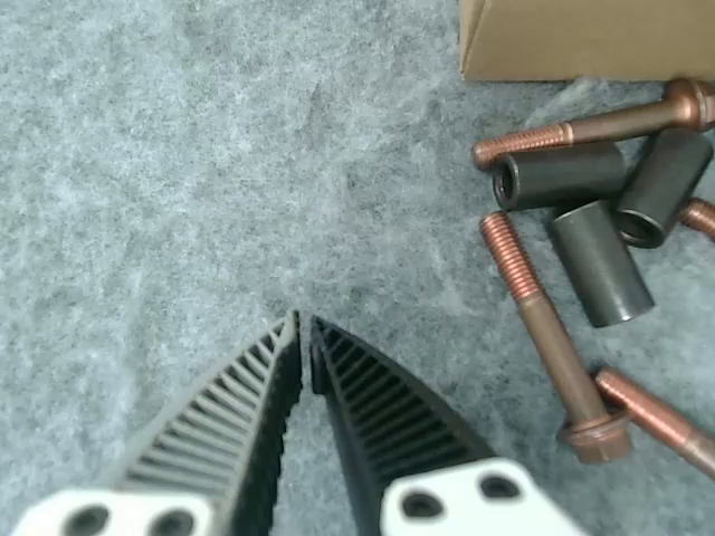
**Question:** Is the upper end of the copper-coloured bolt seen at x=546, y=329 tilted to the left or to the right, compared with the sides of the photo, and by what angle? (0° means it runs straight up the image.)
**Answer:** 26° left

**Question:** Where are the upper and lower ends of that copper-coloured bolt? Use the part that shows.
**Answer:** x=489, y=215 and x=610, y=460

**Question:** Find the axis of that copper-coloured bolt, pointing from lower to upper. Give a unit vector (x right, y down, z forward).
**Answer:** [-0.35, -0.89, 0.28]

